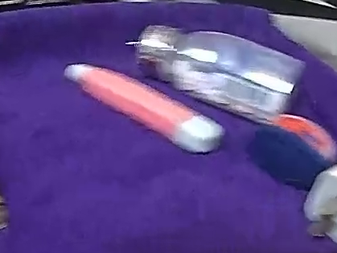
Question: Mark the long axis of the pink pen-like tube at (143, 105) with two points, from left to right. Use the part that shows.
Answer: (66, 68) and (217, 146)

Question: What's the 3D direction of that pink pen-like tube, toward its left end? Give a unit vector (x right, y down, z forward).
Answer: (-0.78, -0.44, 0.45)

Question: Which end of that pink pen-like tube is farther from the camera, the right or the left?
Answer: left

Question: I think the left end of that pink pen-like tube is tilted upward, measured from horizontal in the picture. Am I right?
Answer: yes

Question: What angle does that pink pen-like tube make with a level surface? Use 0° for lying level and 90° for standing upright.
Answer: 0°

